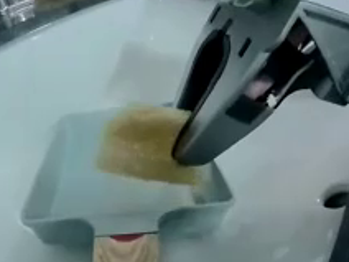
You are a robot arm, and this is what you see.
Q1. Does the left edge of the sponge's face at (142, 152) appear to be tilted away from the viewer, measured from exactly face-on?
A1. nope

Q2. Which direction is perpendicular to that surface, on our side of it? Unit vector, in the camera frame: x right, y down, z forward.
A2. (0.31, 0.04, -0.95)

